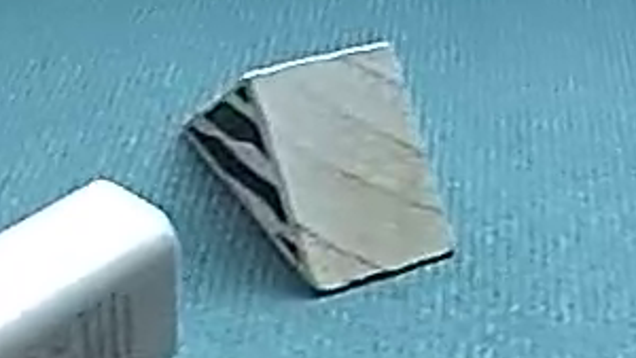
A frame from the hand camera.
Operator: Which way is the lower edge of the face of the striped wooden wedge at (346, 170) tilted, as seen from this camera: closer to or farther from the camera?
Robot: Closer.
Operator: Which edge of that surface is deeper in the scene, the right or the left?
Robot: Right.
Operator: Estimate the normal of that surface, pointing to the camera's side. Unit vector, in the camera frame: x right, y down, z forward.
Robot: [0.38, -0.21, -0.90]
